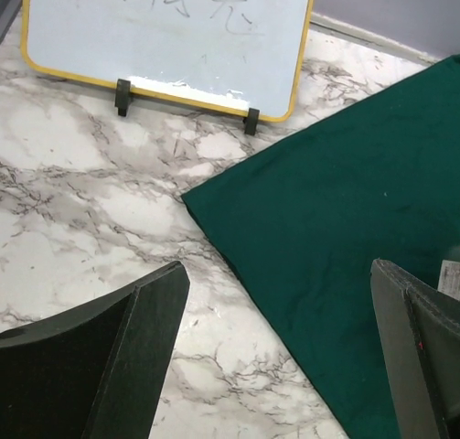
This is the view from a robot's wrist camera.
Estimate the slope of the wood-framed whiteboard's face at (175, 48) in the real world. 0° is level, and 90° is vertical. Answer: 31°
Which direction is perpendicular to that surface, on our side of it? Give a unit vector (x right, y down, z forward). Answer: (0.03, 0.16, -0.99)
